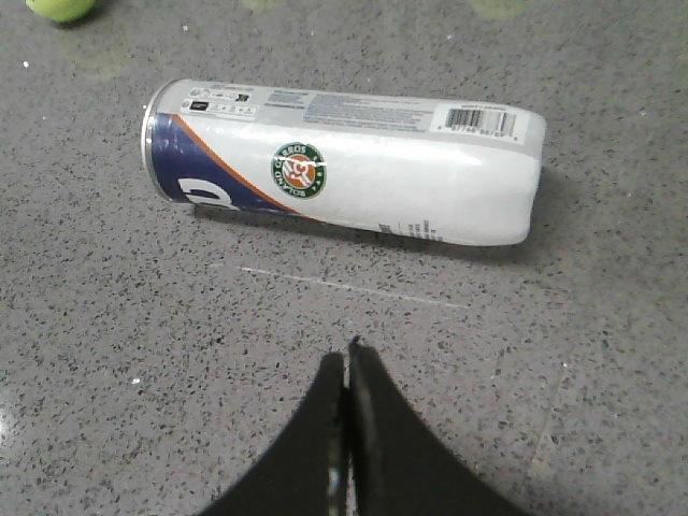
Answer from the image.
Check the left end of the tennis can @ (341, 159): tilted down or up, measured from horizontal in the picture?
Up.
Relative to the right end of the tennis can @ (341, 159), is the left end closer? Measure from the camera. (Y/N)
N
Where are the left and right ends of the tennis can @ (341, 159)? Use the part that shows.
(142, 129) and (537, 187)
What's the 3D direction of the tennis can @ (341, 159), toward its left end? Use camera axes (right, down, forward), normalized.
x=-0.96, y=-0.19, z=0.23
